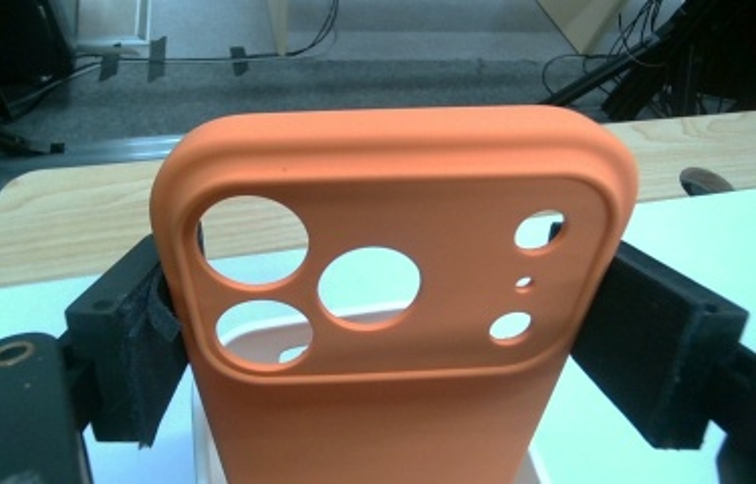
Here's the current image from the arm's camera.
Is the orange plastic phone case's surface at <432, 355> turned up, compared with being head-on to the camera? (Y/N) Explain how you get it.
Normal (right, down, forward): (0.14, 0.50, -0.86)
Result: N

